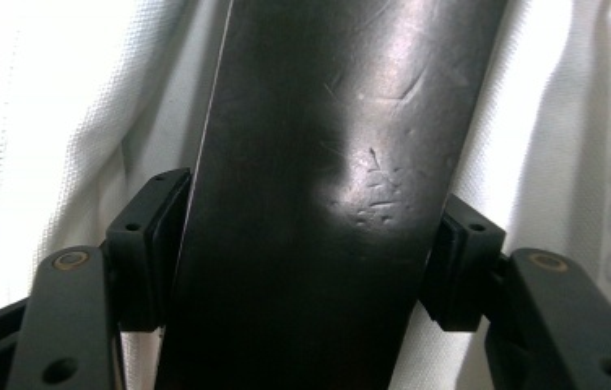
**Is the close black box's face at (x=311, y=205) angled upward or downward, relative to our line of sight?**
down

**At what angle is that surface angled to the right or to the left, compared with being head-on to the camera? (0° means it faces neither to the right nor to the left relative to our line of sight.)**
right by 5°

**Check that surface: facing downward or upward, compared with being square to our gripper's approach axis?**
up

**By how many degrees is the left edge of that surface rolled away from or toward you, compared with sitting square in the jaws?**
away by 2°

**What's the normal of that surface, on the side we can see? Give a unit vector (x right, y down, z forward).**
(0.08, 0.14, -0.99)

